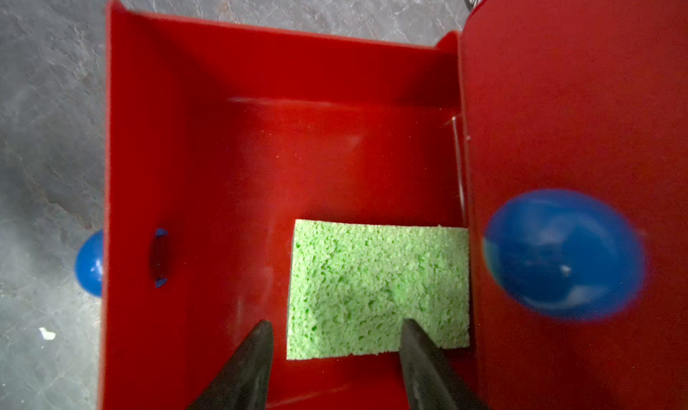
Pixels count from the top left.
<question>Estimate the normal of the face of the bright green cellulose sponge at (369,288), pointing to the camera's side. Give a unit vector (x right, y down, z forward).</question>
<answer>x=0.26, y=-0.06, z=-0.96</answer>
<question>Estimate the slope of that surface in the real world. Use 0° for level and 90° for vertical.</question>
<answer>2 degrees</answer>
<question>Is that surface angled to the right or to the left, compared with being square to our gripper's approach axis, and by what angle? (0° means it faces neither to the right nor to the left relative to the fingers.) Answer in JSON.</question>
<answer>{"direction": "right", "degrees": 16}</answer>
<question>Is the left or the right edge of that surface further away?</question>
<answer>right</answer>
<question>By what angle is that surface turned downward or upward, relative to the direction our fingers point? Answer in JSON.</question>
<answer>{"direction": "up", "degrees": 33}</answer>
